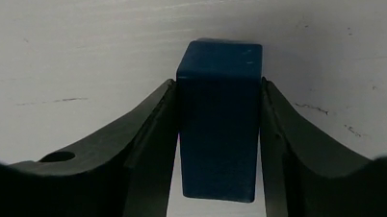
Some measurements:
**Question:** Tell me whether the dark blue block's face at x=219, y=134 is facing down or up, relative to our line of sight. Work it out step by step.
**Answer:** Normal (right, down, forward): x=-0.17, y=0.54, z=-0.83
Result: Down.

